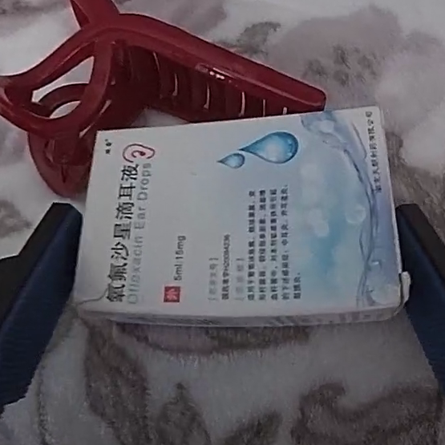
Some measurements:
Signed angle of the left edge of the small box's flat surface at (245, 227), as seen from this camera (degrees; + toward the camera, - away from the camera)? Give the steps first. Normal (right, down, forward): (-0.16, -0.28, -0.95)
Result: -7
